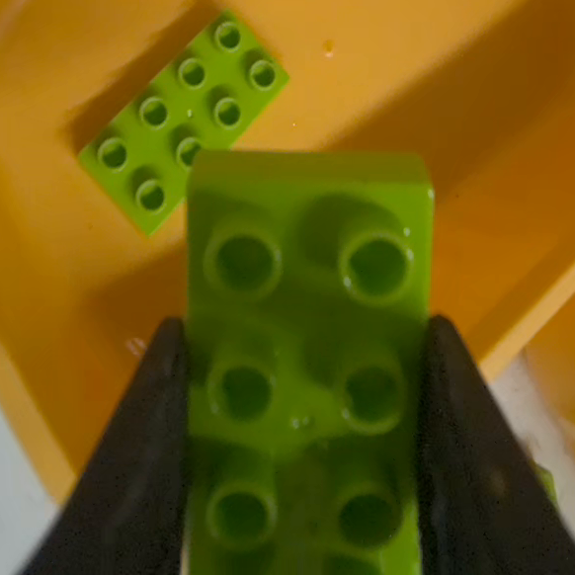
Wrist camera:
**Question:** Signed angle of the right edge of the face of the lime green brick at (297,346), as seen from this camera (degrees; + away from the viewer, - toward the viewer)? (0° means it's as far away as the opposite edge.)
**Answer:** 2

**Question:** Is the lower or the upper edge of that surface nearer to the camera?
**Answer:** Upper.

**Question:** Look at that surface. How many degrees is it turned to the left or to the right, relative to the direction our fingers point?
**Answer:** Right by 2 degrees.

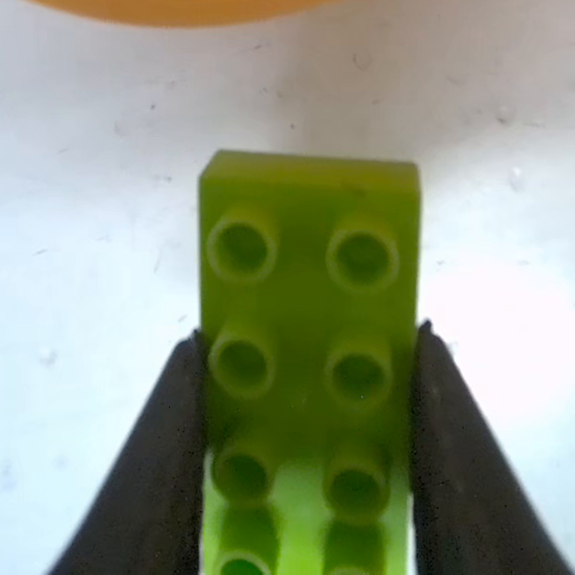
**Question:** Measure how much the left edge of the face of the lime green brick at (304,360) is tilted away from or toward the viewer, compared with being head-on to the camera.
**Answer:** Away by 5 degrees.

